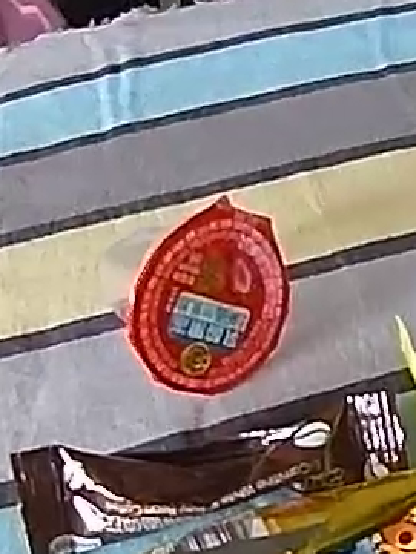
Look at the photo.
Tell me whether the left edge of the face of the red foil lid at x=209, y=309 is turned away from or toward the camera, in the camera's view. toward the camera
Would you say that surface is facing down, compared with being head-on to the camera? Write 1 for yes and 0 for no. 1
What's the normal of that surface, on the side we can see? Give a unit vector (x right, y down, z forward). x=0.51, y=0.25, z=-0.82
